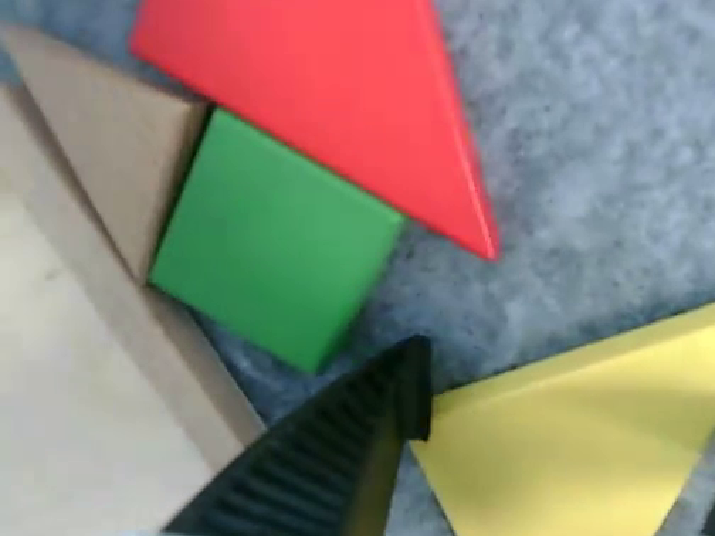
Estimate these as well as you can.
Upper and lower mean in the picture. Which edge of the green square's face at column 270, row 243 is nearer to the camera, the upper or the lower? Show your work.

Normal (right, down, forward): (-0.33, 0.34, -0.88)
Result: upper

